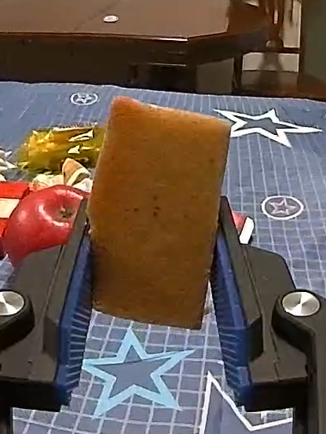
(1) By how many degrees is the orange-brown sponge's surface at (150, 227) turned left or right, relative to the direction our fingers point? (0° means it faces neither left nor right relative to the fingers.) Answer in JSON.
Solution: {"direction": "right", "degrees": 2}
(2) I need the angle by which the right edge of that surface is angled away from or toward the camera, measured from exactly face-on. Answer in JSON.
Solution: {"direction": "away", "degrees": 2}
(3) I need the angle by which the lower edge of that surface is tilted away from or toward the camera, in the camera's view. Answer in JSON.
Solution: {"direction": "toward", "degrees": 1}
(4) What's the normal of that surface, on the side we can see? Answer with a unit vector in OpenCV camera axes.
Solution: x=0.06, y=-0.04, z=-1.00
